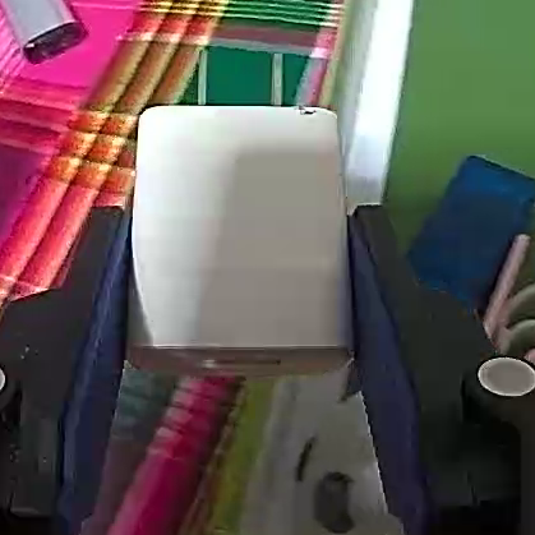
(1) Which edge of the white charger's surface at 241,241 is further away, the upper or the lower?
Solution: upper
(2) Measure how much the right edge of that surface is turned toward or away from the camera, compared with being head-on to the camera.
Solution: 1 degree toward
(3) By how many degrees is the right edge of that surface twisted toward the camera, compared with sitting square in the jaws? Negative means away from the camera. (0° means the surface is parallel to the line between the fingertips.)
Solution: 2
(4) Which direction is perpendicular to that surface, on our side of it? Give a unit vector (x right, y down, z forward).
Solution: (0.01, -0.25, -0.97)
